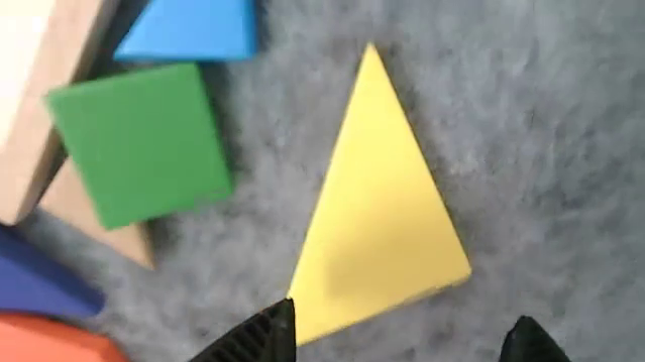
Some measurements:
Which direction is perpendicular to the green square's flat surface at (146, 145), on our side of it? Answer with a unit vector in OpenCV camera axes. (0.21, 0.25, -0.95)
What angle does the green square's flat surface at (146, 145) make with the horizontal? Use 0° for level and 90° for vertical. 14°
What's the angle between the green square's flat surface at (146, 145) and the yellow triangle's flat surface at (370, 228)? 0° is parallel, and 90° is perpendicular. 14°
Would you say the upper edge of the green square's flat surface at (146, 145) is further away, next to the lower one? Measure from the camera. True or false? false
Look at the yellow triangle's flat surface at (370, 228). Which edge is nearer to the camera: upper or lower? upper
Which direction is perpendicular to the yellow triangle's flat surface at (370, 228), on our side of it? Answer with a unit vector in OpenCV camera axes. (-0.02, 0.32, -0.95)
